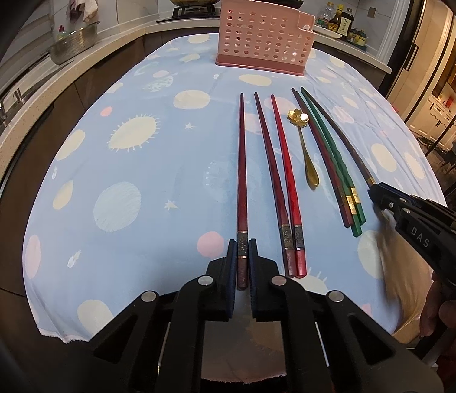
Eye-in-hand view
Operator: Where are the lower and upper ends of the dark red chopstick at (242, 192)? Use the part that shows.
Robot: (242, 290) and (241, 93)
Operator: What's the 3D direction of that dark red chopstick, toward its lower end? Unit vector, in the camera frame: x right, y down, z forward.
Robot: (-0.04, 0.86, -0.52)
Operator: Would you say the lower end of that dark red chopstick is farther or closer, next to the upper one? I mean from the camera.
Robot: closer
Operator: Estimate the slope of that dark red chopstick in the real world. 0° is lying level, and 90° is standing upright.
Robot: 1 degree
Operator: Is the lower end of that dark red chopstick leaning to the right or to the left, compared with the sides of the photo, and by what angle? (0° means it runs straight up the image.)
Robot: 0 degrees
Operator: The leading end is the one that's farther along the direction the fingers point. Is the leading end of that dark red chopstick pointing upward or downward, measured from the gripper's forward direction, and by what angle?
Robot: up by 43 degrees
